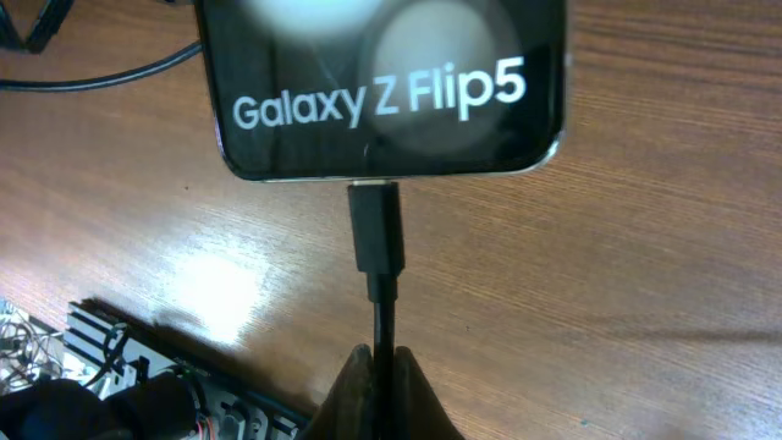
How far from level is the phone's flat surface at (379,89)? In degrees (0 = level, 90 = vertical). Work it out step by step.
Normal (right, down, forward): x=-0.21, y=0.29, z=-0.93
Up: x=-0.37, y=0.03, z=-0.93
Result: 17°
